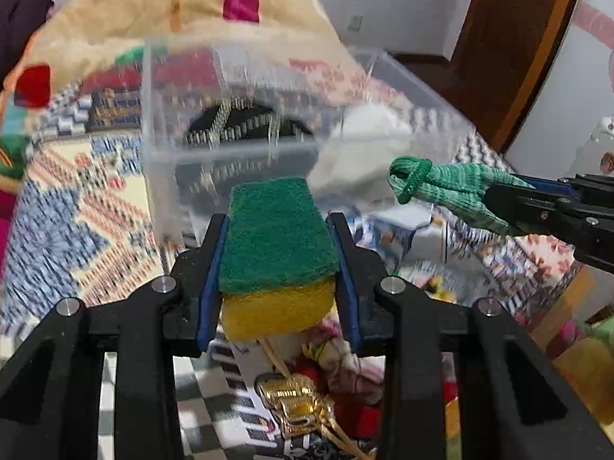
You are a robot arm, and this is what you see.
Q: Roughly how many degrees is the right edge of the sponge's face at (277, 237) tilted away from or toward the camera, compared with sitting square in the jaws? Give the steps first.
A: Normal (right, down, forward): x=-0.01, y=-0.80, z=-0.60
Line between the fingertips: x=1.00, y=-0.01, z=0.10
Result: 4° toward
